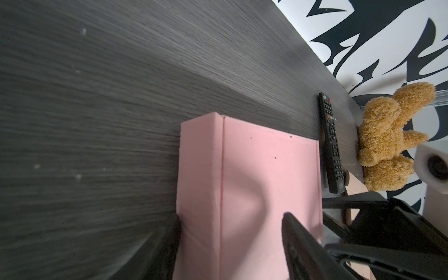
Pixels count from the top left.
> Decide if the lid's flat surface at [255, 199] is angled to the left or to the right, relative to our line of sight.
to the right
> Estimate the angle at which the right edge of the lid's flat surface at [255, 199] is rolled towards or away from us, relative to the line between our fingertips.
away from us by 40°
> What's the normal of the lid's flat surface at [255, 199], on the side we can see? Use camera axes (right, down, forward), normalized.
[0.63, -0.06, -0.77]
